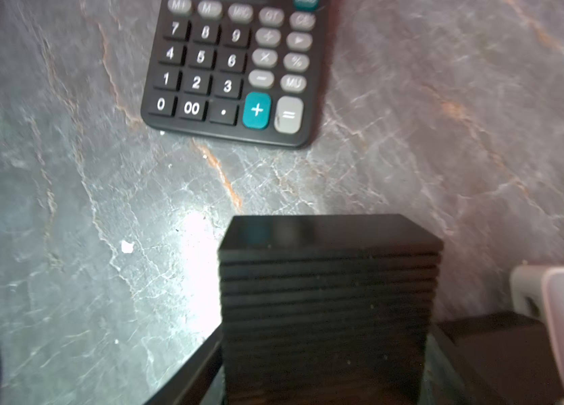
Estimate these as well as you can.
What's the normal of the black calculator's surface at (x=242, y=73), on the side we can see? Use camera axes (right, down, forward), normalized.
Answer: x=-0.18, y=-0.05, z=-0.98
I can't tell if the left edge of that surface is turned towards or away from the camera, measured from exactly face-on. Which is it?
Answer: Away
